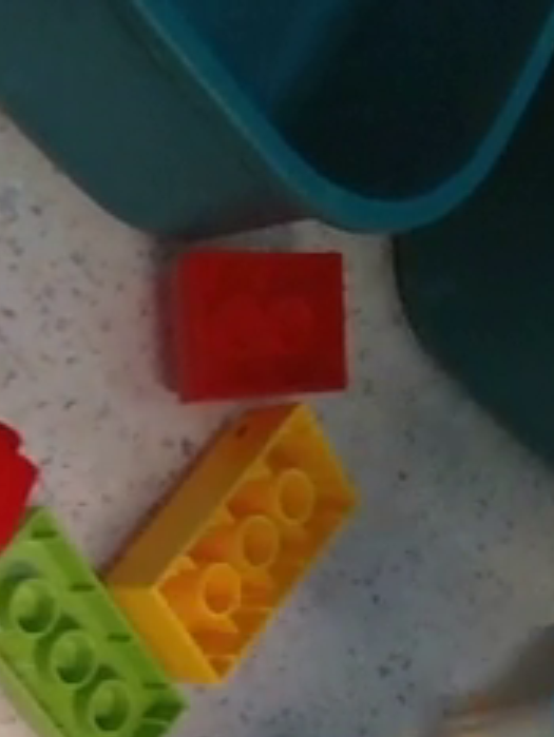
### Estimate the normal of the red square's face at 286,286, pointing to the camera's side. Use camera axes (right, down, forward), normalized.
(0.70, -0.05, -0.71)

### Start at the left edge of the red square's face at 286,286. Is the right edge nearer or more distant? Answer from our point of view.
more distant

